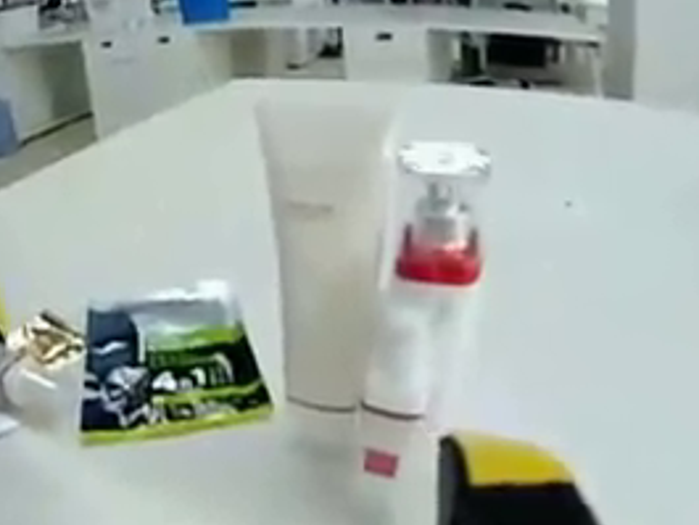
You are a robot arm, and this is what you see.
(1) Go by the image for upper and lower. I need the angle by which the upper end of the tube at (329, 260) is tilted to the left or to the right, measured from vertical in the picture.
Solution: Right by 3°
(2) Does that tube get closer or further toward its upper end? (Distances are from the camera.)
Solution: Closer
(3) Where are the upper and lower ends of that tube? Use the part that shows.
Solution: (331, 102) and (316, 417)
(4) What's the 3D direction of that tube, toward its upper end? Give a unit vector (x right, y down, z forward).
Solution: (0.05, -0.90, -0.43)
